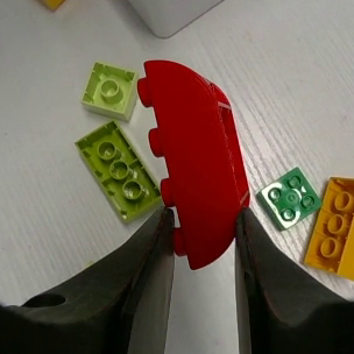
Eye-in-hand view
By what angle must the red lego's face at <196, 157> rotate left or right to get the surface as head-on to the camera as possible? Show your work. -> Normal (right, down, forward): x=-0.15, y=0.04, z=-0.99
Result: turn it right by 6°
